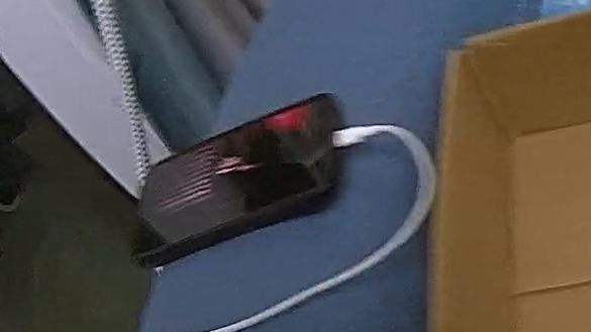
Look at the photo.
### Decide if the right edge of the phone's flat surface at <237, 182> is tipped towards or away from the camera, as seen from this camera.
towards

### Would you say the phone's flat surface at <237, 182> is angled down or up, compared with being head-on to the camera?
up

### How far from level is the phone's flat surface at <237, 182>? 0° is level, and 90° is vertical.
6 degrees

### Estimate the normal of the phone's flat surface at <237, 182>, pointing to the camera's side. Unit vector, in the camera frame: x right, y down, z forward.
(-0.51, -0.55, -0.66)

